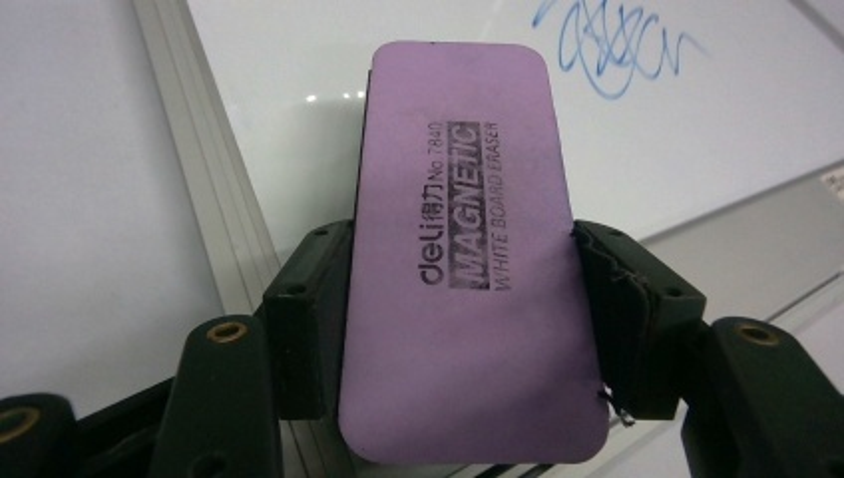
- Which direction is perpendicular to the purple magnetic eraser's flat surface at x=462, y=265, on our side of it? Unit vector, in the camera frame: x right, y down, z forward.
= [0.04, -0.39, -0.92]
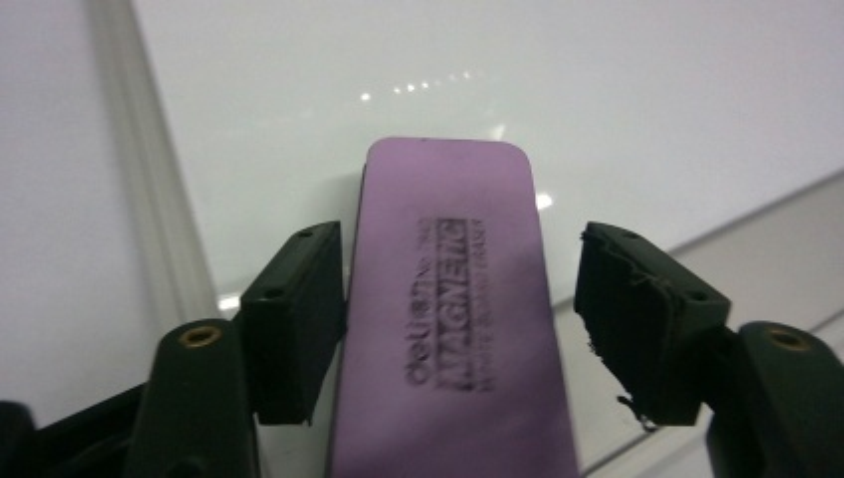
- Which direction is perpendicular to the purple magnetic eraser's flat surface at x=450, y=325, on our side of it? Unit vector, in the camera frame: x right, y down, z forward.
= [0.04, -0.53, -0.85]
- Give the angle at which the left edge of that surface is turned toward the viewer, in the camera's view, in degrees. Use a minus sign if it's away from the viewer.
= 6
